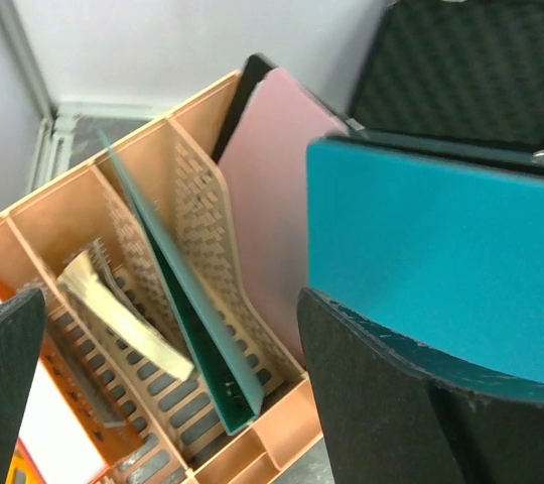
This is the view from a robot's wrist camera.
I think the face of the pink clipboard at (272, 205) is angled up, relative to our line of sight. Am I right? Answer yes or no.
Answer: No
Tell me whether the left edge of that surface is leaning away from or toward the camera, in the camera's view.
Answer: Away from the camera
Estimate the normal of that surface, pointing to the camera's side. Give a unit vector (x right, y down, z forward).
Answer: (-0.52, 0.54, -0.66)
